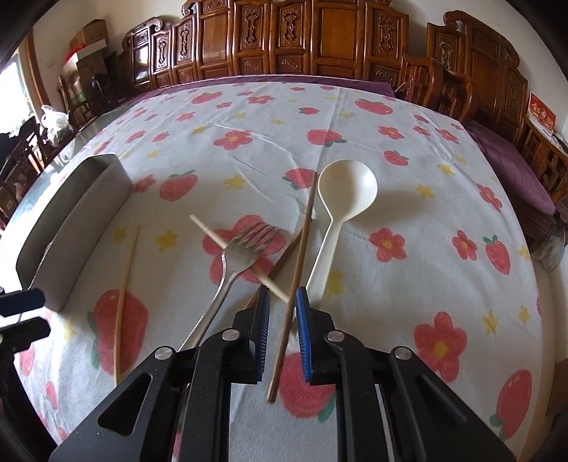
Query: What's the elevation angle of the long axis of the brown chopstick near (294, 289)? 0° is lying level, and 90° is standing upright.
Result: 0 degrees.
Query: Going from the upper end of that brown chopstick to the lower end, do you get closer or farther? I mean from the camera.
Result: Closer.
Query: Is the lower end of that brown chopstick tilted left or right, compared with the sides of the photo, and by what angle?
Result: 11 degrees left.
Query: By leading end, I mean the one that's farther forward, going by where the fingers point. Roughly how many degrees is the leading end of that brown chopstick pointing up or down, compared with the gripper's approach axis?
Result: 42 degrees up.
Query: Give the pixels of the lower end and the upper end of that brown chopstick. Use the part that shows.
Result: (269, 402) and (315, 173)
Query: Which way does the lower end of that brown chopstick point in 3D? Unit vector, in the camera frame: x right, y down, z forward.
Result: (-0.20, 0.79, -0.57)
